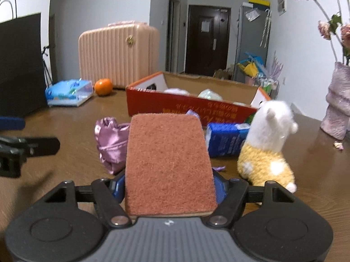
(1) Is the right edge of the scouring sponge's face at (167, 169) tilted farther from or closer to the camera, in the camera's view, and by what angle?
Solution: 3 degrees farther.
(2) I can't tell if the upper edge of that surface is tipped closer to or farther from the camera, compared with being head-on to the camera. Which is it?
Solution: Farther.
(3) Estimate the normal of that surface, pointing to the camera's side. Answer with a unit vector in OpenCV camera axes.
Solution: (0.08, -0.60, -0.79)
